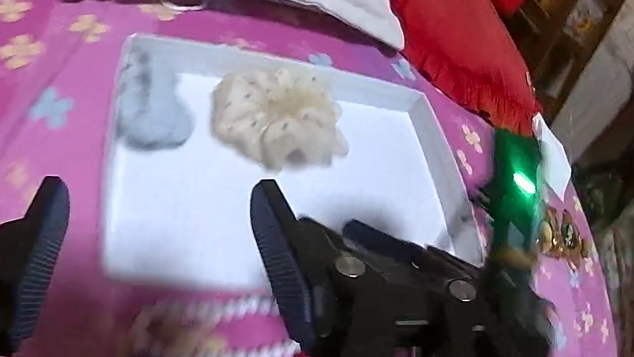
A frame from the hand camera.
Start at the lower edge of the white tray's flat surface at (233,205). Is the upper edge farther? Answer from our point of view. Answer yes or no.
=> Yes
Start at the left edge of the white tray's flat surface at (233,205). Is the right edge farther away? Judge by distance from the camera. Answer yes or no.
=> Yes
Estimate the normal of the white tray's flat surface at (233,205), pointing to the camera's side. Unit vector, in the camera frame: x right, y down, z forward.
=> [0.49, -0.48, -0.73]
